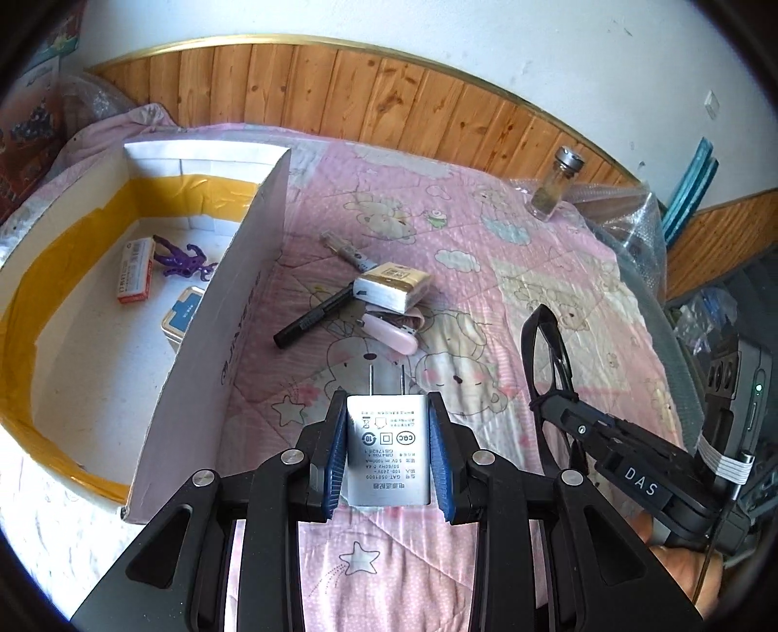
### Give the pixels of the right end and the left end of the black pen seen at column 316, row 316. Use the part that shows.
column 356, row 288 and column 276, row 345

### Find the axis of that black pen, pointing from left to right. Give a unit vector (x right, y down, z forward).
(0.62, -0.52, 0.58)

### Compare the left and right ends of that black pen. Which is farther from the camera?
the right end

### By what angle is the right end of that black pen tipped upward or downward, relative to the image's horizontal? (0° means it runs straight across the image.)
35° upward

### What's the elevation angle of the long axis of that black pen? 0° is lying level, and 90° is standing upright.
2°

